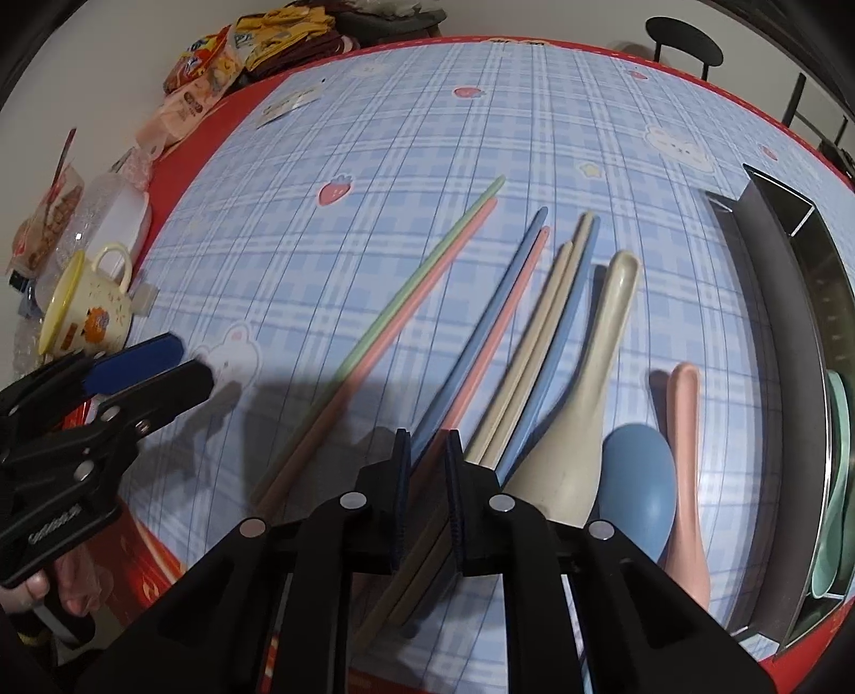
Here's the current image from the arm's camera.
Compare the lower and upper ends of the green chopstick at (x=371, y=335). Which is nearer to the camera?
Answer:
The lower end.
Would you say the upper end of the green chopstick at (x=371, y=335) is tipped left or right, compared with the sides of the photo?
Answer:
Right.
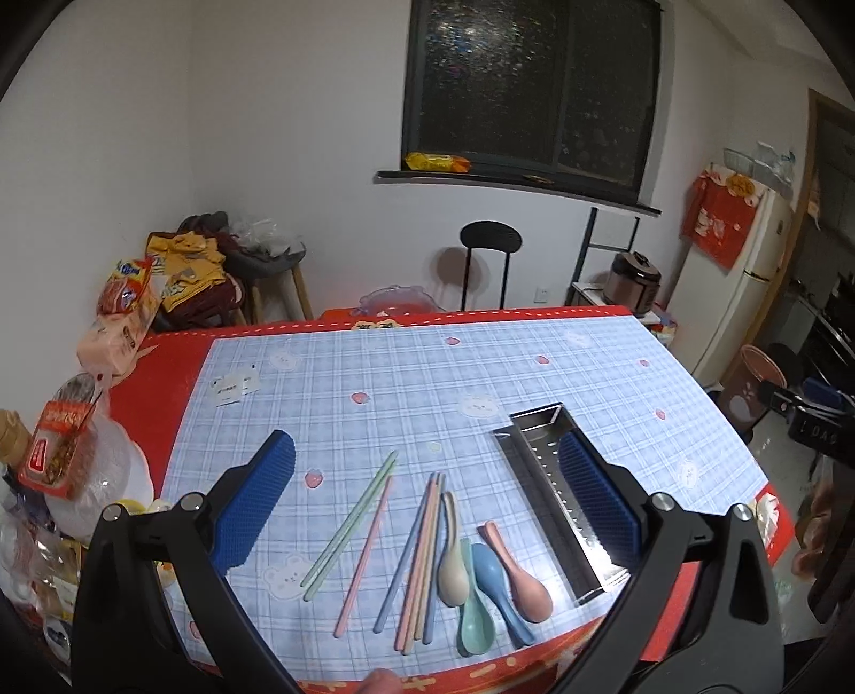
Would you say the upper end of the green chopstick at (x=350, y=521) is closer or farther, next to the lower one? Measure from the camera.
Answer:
Farther.
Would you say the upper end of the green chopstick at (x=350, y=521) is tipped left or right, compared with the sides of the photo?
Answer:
Right.
